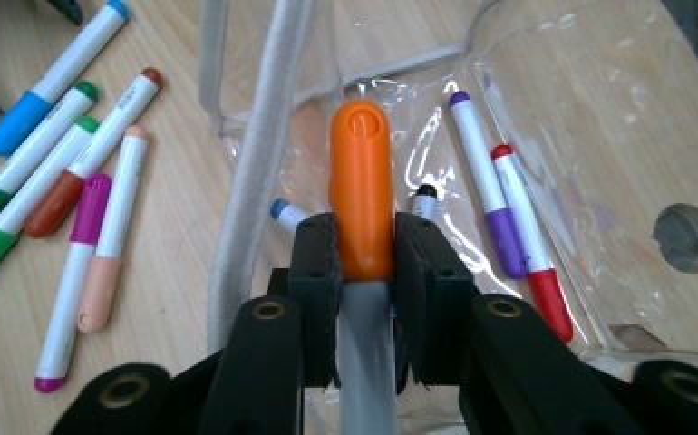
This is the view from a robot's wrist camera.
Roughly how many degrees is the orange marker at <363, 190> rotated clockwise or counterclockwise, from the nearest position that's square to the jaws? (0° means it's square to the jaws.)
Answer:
counterclockwise by 3°
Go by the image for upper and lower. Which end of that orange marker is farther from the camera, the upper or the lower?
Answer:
upper
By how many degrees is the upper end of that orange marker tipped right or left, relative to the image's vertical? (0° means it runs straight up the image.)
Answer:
left by 3°
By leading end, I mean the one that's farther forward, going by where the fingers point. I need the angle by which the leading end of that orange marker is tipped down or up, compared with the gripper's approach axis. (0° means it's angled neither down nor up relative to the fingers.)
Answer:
up by 59°
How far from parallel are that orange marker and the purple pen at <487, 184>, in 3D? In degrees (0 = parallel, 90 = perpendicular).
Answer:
12°
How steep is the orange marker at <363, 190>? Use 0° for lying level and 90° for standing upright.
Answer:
2°
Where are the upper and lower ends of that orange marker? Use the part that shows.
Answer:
<358, 100> and <368, 279>
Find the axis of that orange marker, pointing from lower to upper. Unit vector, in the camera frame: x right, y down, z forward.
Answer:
[-0.04, -0.97, 0.23]
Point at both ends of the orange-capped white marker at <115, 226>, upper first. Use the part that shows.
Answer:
<140, 126> and <89, 332>
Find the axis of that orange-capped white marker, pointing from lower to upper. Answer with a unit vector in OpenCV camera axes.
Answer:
[0.11, -0.97, 0.22]
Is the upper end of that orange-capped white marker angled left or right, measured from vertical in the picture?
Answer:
right
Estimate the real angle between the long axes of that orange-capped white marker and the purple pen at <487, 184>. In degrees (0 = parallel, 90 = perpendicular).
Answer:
21°
